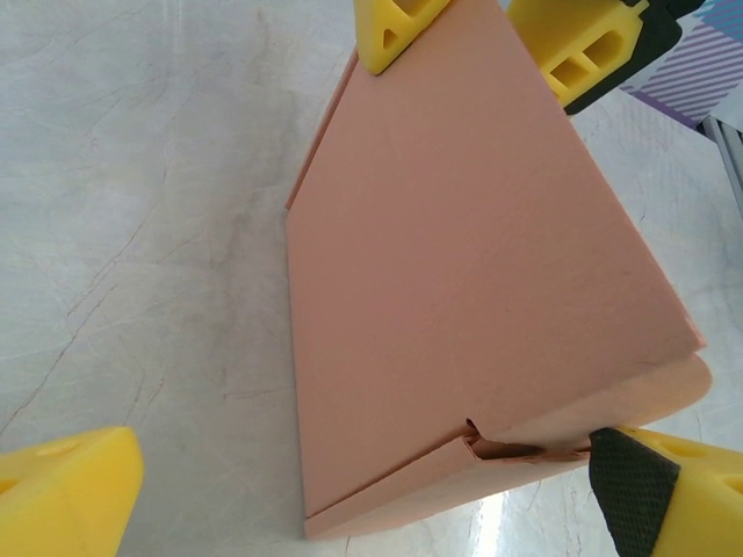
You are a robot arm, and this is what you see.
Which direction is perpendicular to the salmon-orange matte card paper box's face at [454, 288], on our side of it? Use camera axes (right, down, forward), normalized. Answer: x=-0.86, y=-0.15, z=-0.49
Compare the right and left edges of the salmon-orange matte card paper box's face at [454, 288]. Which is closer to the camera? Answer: right
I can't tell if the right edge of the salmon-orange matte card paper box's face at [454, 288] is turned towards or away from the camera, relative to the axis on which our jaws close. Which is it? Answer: towards
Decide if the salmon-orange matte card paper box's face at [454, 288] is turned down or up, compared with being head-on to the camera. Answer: up
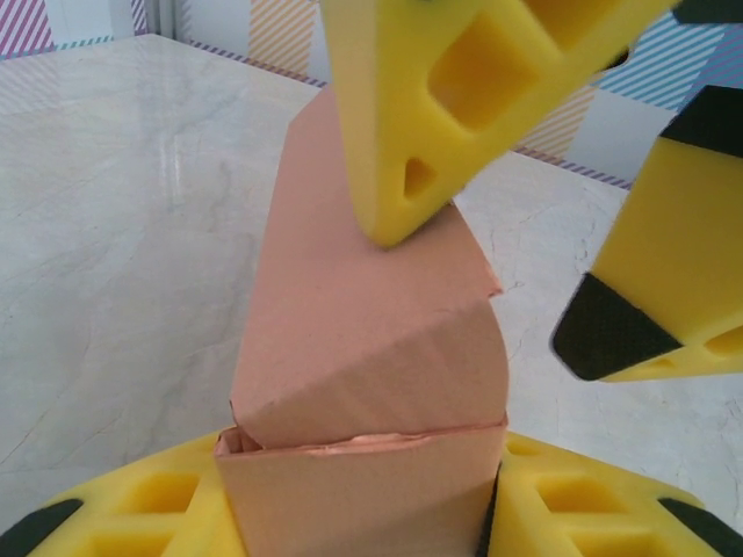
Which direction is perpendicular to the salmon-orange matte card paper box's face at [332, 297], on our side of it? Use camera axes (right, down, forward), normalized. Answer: x=-0.36, y=-0.68, z=-0.64
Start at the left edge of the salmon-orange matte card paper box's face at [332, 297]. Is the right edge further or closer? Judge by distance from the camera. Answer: closer
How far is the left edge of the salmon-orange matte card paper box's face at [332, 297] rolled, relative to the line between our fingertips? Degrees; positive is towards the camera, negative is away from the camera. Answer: -21
